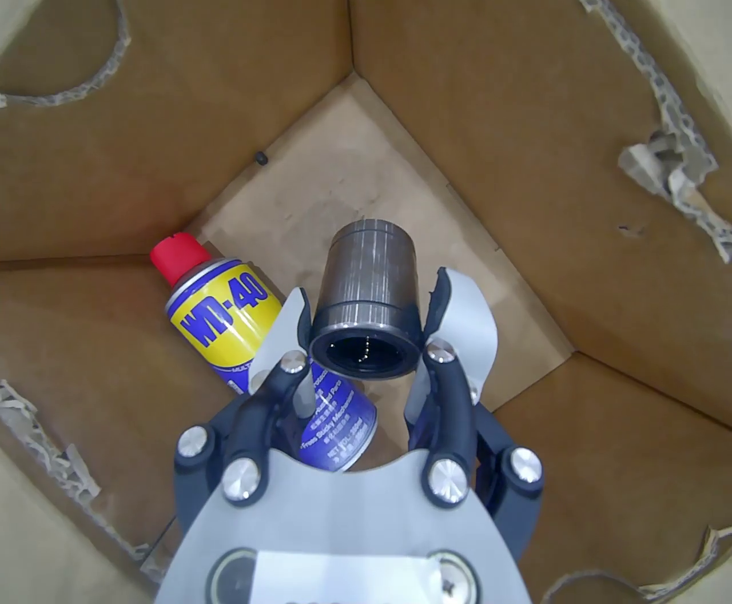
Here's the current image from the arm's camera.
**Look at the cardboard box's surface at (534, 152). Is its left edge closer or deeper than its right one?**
deeper

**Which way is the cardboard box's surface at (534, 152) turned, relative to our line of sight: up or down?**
down

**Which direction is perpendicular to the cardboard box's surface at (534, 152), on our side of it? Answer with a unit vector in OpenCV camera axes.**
x=-0.76, y=0.64, z=0.10

